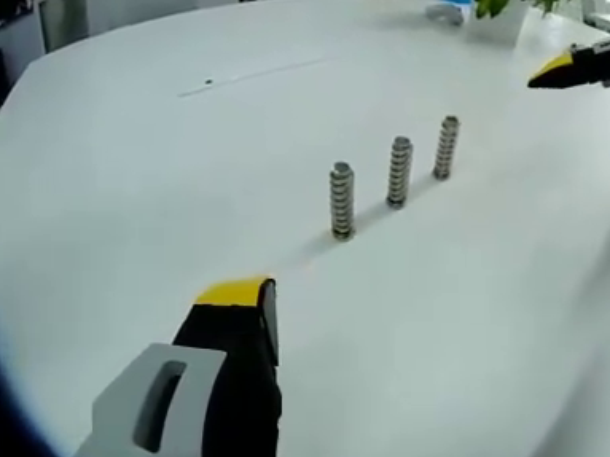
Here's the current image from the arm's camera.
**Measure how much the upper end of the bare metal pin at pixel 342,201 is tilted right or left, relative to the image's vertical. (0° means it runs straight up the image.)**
2° left.

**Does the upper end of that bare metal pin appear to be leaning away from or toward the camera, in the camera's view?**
Toward the camera.

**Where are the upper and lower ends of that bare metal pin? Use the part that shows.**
341,163 and 344,239

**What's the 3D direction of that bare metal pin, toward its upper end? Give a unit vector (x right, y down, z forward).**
(-0.10, -0.67, -0.74)

